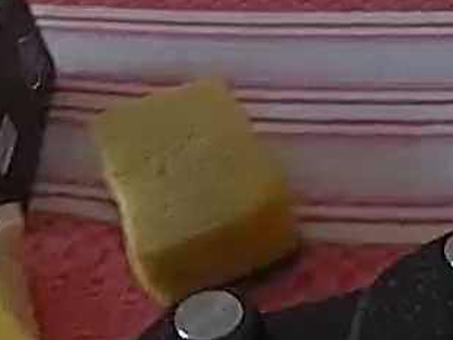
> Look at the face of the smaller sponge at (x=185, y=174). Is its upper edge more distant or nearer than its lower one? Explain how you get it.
Normal (right, down, forward): x=-0.23, y=-0.67, z=-0.71
Result: More distant
